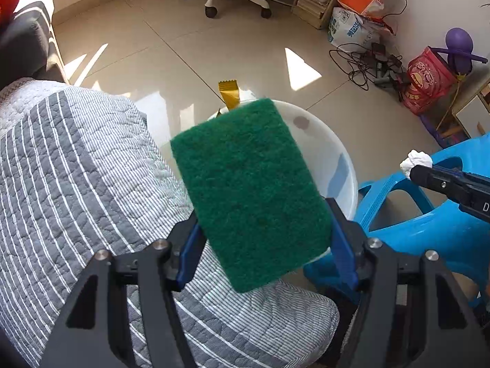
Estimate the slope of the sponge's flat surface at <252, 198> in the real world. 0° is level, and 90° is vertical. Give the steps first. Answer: Normal (right, down, forward): x=-0.04, y=-0.06, z=-1.00
Up: x=0.19, y=-0.34, z=-0.92
Result: 21 deg
